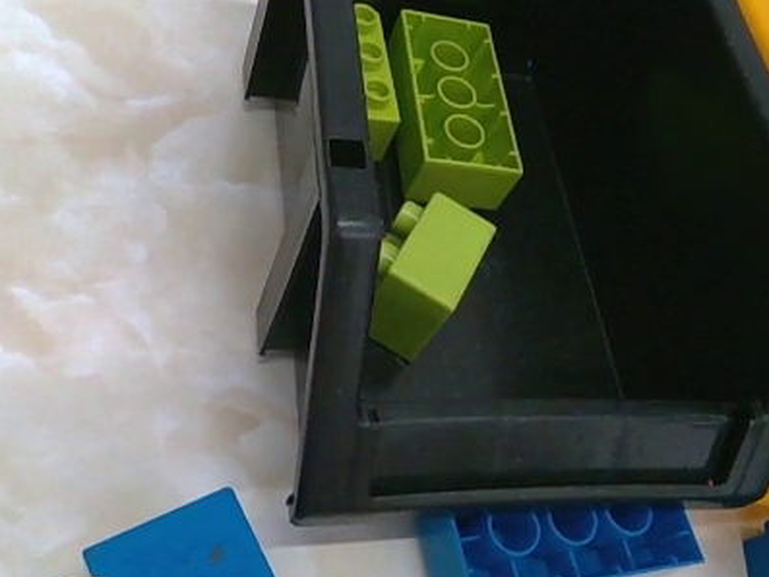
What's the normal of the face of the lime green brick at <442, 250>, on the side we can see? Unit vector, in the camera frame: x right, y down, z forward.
(0.29, -0.49, -0.82)
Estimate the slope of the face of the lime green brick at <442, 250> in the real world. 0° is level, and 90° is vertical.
1 degree
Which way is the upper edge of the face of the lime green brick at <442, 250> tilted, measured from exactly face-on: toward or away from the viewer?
away from the viewer
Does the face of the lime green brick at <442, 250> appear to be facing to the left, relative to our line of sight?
no
